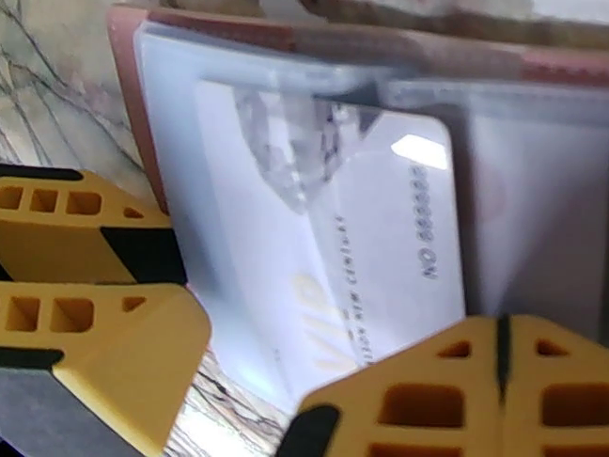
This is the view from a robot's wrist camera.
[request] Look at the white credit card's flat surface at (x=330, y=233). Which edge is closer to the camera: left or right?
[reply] right
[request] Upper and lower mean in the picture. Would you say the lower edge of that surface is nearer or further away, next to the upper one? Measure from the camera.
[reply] further away
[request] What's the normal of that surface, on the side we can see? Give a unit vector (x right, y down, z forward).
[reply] x=-0.62, y=0.46, z=-0.64
